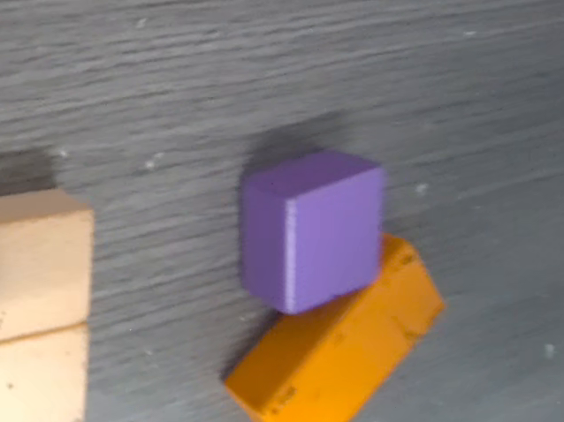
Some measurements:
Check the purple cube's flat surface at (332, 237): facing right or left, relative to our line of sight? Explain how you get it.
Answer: Normal (right, down, forward): [0.73, 0.31, -0.61]
Result: right
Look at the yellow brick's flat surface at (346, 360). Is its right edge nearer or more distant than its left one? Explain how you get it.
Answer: Normal (right, down, forward): [0.73, 0.30, -0.61]
Result: more distant
